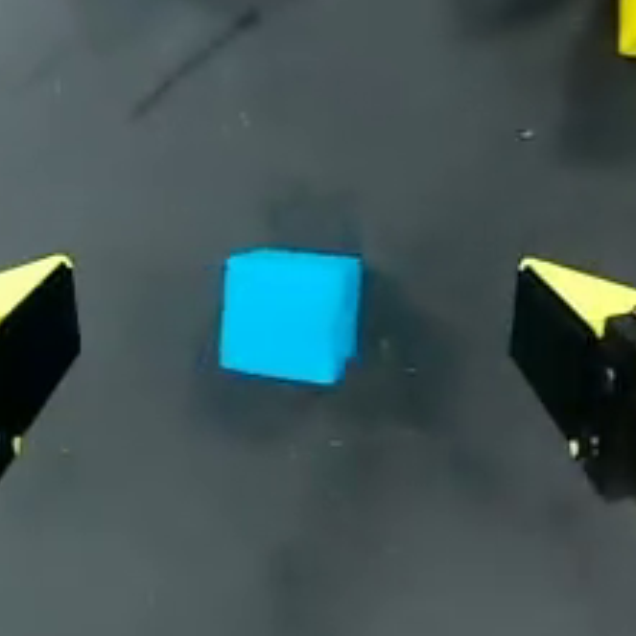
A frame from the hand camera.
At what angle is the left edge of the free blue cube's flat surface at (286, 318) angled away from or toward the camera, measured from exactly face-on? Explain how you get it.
Normal (right, down, forward): x=-0.21, y=0.16, z=-0.96
Result: away by 15°
